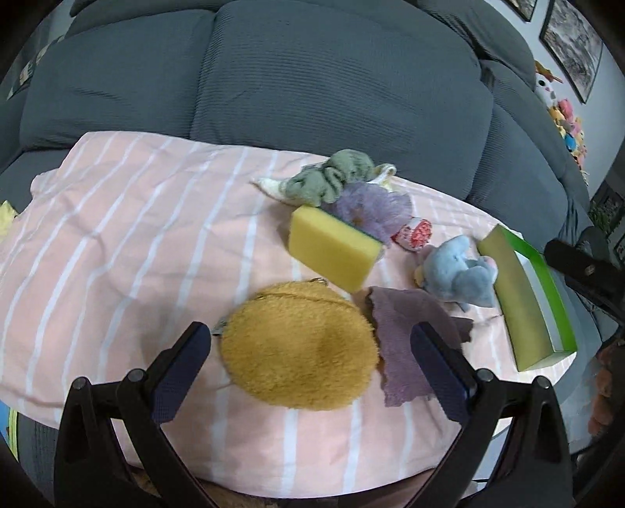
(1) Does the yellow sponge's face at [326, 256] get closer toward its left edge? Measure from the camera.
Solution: No
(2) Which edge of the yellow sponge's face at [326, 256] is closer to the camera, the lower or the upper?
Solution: Upper
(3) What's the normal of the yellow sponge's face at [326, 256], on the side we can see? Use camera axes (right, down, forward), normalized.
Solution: x=-0.49, y=0.41, z=-0.77
